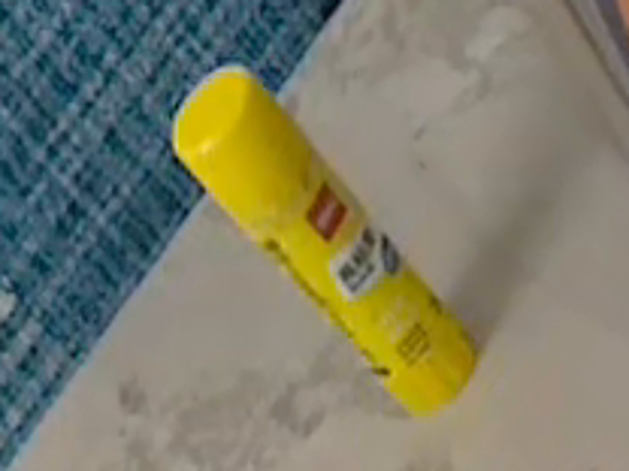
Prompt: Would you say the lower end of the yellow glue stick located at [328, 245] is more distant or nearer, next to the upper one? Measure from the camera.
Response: More distant.

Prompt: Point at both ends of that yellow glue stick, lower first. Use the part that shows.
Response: [459, 390] and [191, 92]

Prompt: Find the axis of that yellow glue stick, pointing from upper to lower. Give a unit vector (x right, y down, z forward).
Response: [0.62, 0.60, 0.51]

